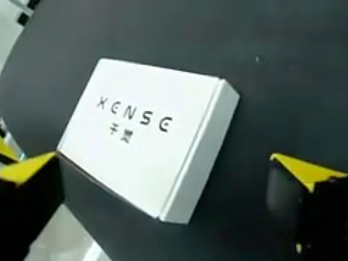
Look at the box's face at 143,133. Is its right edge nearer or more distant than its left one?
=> nearer
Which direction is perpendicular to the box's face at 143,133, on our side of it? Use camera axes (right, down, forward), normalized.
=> (-0.55, -0.30, -0.77)
